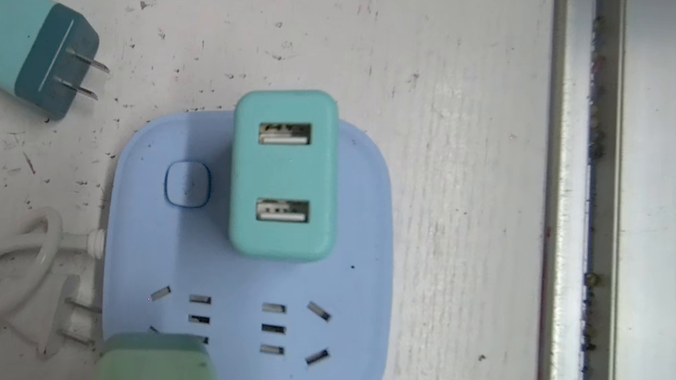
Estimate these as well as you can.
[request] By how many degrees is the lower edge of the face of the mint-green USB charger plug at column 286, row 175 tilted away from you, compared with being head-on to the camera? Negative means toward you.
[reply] -8
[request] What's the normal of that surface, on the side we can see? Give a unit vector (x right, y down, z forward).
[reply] x=0.14, y=-0.11, z=-0.98
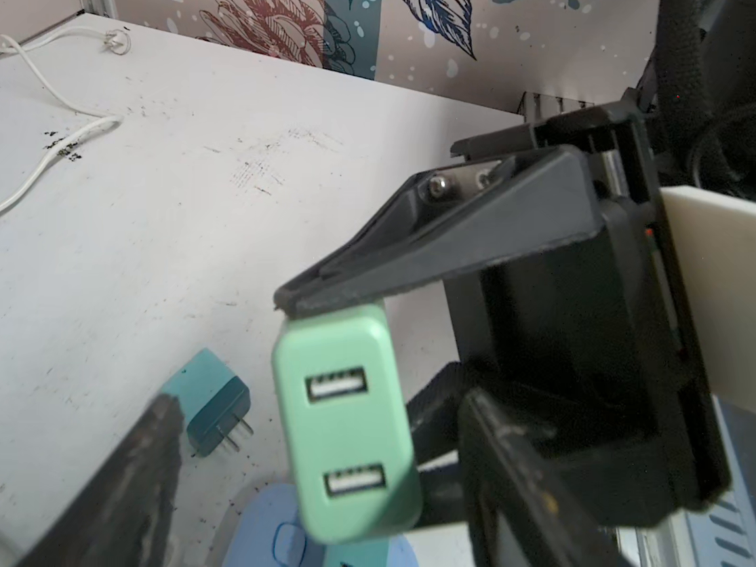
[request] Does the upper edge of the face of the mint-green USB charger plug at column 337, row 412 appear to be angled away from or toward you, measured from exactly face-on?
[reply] Toward me
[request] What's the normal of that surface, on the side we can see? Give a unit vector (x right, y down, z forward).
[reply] x=0.05, y=0.20, z=-0.98
